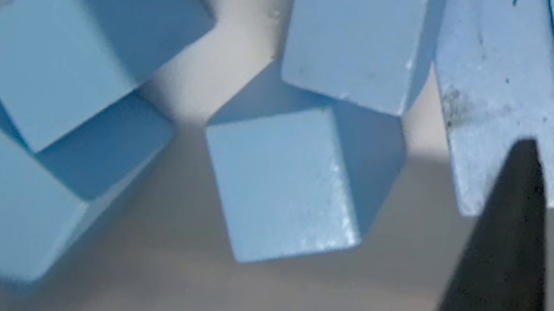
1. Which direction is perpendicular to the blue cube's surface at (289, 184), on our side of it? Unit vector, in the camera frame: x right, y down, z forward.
(-0.43, 0.49, -0.76)
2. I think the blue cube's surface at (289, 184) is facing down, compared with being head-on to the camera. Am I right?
Yep
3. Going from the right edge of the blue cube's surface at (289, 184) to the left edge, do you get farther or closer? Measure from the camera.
Farther
